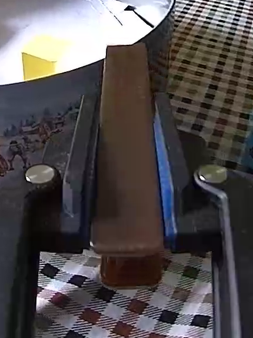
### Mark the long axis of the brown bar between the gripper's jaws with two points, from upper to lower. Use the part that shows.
(126, 44) and (127, 282)

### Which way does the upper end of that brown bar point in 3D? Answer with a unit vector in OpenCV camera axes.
[0.00, -0.83, 0.56]

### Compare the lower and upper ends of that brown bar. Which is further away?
The upper end.

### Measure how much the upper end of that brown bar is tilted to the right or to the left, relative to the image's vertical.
0 deg.

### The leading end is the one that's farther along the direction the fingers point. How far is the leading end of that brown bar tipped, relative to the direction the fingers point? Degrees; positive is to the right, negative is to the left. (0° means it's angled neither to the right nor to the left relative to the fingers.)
1

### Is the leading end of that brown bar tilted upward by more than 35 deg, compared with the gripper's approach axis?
No.

